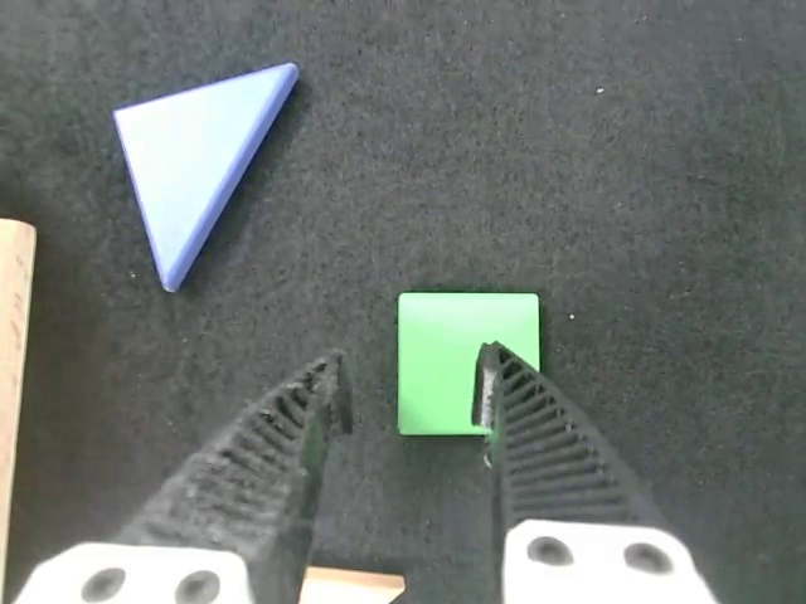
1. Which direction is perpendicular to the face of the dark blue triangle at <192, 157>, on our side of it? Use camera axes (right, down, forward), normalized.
[0.07, -0.04, -1.00]
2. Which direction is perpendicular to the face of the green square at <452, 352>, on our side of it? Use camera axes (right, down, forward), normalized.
[0.04, -0.07, -1.00]
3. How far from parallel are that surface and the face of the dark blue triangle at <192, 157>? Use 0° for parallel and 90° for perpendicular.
2 degrees
